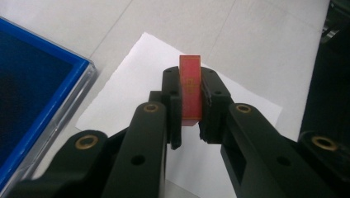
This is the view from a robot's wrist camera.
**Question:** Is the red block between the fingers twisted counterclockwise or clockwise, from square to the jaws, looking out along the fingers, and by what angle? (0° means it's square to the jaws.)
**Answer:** Counterclockwise by 2 degrees.

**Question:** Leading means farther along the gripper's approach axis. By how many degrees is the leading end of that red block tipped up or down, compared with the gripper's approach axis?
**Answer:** Up by 64 degrees.

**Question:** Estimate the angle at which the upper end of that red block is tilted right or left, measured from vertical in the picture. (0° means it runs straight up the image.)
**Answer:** Left by 3 degrees.

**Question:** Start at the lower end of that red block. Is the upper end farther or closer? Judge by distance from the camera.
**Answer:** Farther.

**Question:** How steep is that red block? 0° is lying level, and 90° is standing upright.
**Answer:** 7 degrees.

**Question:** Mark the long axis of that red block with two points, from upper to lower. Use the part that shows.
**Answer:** (189, 55) and (192, 125)

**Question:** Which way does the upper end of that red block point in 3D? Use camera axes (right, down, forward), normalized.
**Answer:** [-0.03, -0.99, 0.15]

